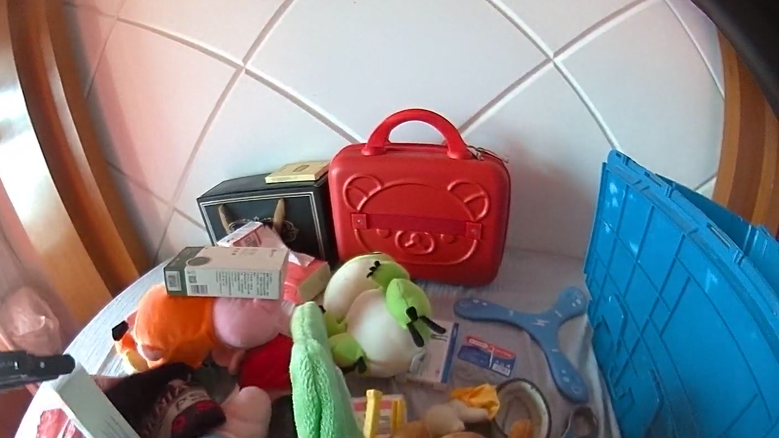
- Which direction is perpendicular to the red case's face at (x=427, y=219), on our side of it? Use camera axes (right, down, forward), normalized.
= [-0.18, 0.35, -0.92]
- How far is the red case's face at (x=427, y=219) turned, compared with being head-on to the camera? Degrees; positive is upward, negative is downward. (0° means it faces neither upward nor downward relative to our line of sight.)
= -20
